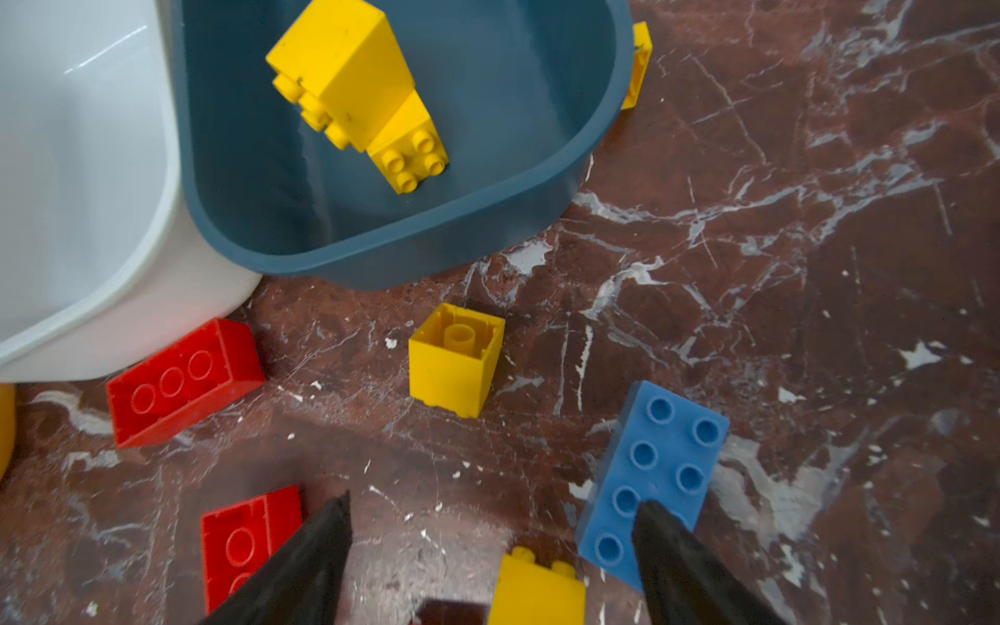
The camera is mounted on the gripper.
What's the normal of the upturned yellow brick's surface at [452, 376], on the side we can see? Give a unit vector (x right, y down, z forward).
x=-0.27, y=0.45, z=-0.85

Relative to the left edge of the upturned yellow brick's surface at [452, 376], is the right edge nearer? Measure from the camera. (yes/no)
Yes.

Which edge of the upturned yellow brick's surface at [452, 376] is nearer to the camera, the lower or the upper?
Upper.

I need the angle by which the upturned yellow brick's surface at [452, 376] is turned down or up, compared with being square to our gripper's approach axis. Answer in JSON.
{"direction": "down", "degrees": 2}

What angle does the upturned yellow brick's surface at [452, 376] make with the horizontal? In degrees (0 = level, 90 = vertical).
40°.

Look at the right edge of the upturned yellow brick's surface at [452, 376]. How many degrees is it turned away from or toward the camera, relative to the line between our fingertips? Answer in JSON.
{"direction": "toward", "degrees": 18}

